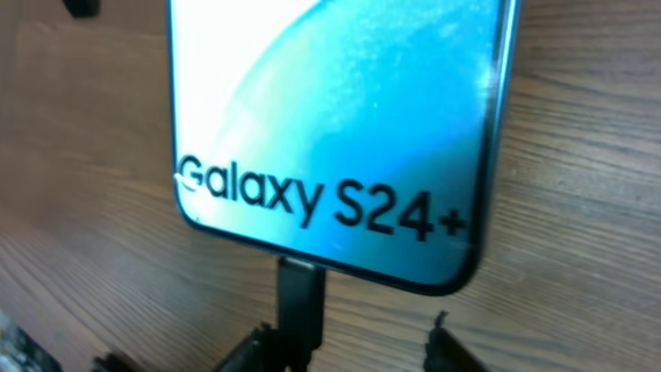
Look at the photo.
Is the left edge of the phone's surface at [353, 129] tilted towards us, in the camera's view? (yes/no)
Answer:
No
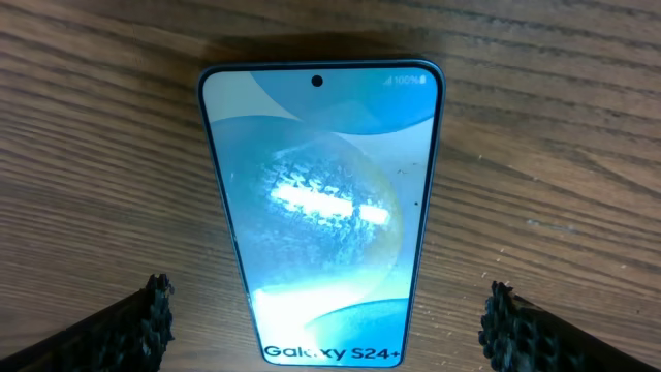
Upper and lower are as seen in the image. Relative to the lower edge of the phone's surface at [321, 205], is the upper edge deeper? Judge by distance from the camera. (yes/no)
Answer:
No
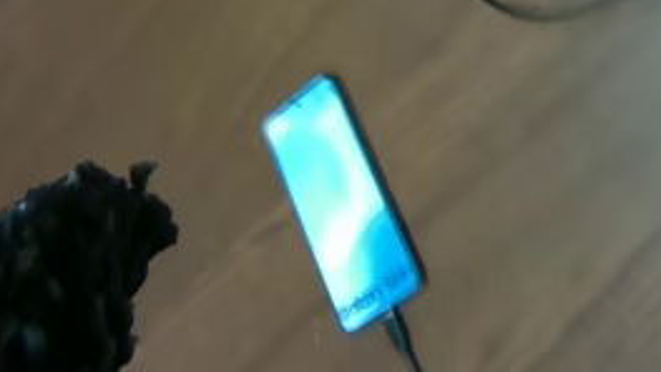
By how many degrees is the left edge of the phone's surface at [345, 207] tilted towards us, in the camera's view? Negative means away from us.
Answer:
-41
